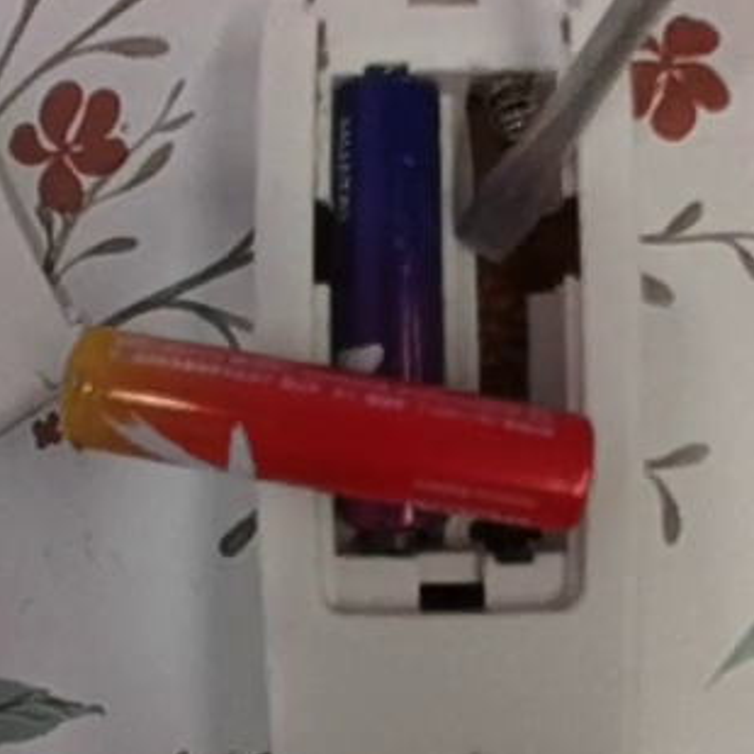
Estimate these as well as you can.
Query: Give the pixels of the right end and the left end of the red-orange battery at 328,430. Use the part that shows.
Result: 590,485 and 65,374
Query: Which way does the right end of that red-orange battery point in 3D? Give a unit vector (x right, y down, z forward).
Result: x=0.98, y=0.21, z=-0.01
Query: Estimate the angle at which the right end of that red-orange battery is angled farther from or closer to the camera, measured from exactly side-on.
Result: closer to the camera by 3°
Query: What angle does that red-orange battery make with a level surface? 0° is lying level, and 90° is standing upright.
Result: 2°
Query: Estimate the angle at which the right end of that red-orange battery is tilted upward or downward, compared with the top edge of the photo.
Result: downward by 12°
